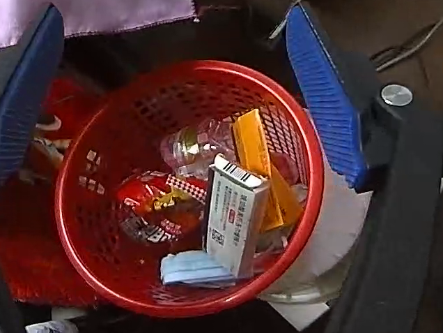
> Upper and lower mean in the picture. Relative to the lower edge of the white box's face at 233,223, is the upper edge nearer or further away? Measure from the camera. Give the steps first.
Normal (right, down, forward): (-0.65, 0.43, -0.62)
Result: nearer
